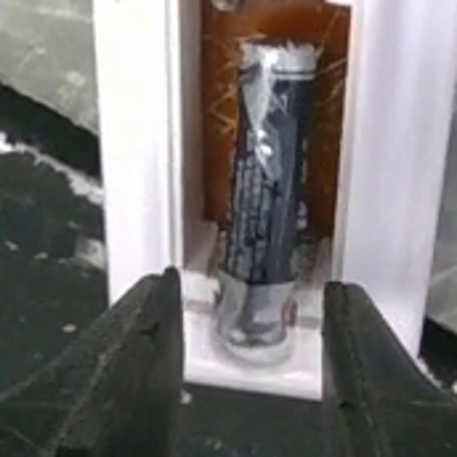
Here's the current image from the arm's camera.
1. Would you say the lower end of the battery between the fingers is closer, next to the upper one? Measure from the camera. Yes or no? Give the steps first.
Ends: lower column 249, row 358; upper column 285, row 40
Axis, upper to lower (right, down, forward): (-0.07, 0.82, 0.57)
Result: No
